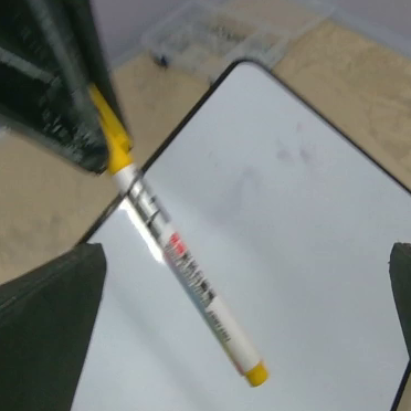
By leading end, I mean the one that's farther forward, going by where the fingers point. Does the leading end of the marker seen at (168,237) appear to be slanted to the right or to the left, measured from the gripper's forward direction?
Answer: to the left
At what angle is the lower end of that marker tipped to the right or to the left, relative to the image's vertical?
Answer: to the right by 31 degrees
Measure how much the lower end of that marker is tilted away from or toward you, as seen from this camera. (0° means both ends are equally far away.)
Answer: 0 degrees
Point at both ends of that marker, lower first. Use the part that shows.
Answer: (257,386) and (81,91)
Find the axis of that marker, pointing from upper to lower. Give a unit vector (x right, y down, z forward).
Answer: x=0.51, y=0.86, z=-0.01
